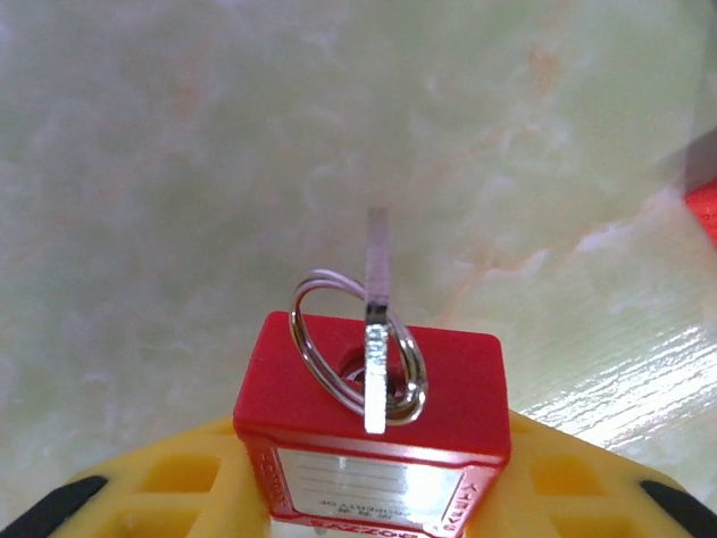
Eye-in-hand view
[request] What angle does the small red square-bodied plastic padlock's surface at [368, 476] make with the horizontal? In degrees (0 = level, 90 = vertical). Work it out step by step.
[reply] Normal (right, down, forward): (-0.14, 0.66, -0.73)
Up: (-0.16, 0.08, -0.98)
Result: 37°.
